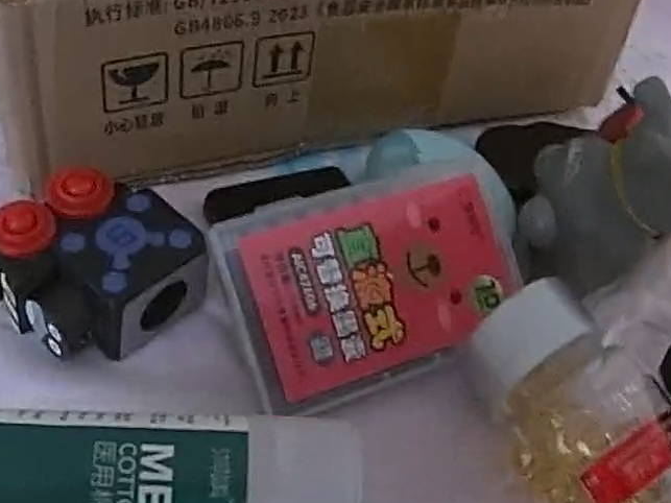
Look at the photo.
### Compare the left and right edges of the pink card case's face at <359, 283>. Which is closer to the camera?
left

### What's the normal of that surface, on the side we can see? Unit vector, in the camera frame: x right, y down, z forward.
(0.36, -0.18, -0.92)

